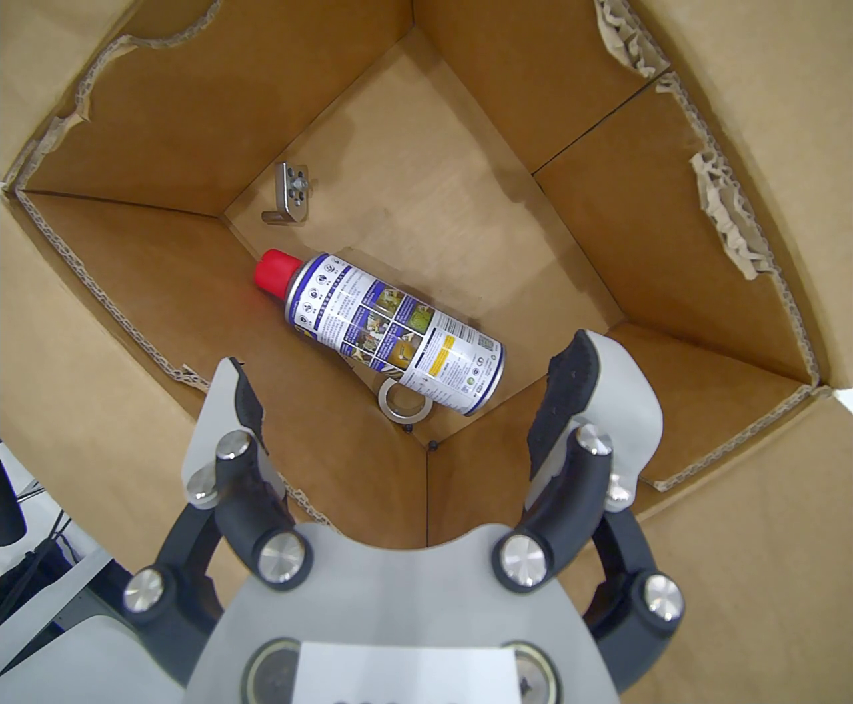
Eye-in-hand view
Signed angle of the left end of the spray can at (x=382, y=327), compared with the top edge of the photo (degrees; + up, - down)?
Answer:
28
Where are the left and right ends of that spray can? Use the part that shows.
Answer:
(x=259, y=261) and (x=495, y=388)
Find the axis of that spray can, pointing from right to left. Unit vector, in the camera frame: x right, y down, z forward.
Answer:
(-0.88, -0.47, -0.08)
